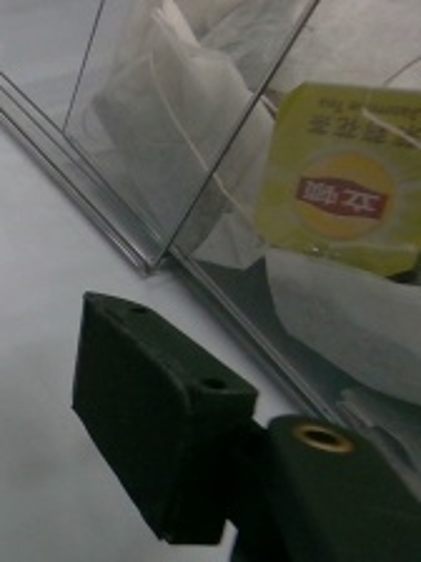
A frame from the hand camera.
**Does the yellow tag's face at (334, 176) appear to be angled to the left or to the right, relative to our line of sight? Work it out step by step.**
Normal (right, down, forward): x=-0.60, y=0.29, z=-0.75
Result: To the left.

